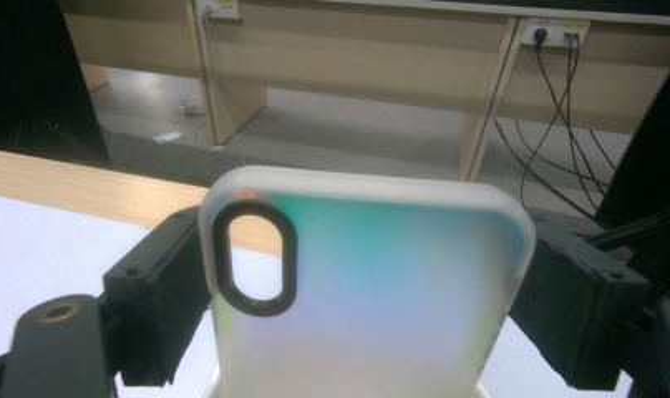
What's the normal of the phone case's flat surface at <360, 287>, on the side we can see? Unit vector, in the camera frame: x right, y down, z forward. x=-0.01, y=0.45, z=-0.89
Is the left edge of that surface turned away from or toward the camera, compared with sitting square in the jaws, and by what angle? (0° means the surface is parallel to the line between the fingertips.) Away by 3°.
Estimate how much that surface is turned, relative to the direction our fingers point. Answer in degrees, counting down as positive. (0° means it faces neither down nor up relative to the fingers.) 9
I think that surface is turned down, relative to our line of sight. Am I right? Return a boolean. True
